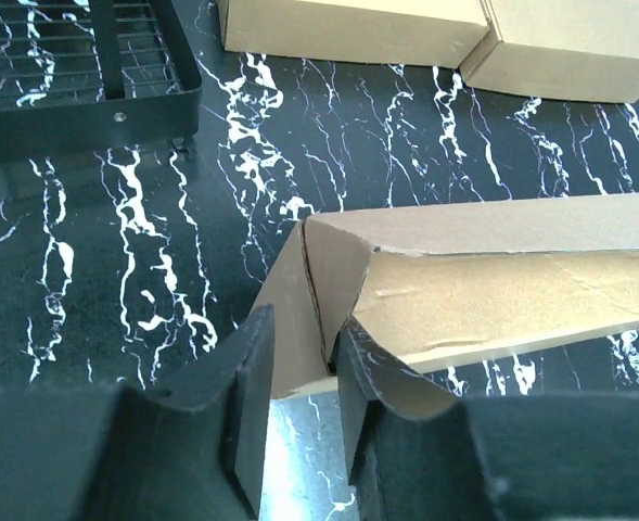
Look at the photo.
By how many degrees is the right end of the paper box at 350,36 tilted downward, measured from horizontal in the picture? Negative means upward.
3
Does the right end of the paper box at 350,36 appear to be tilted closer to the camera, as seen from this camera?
nope
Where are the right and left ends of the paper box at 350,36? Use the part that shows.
485,44 and 220,30
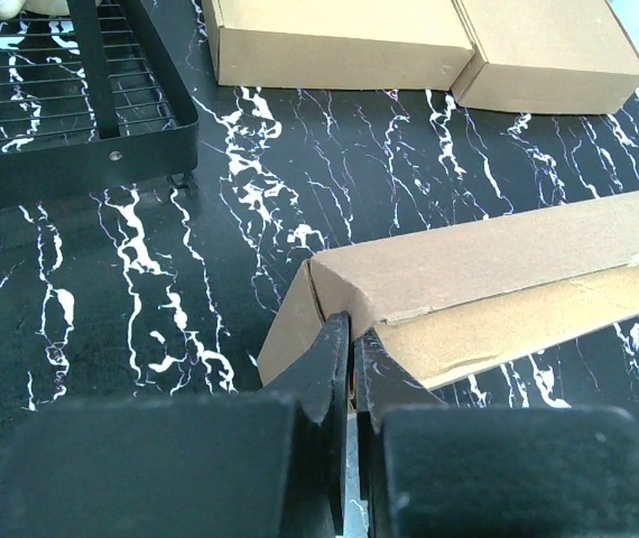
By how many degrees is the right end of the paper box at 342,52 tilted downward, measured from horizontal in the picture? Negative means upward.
0
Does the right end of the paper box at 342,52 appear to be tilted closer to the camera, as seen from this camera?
nope
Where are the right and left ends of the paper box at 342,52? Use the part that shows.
472,52 and 210,52
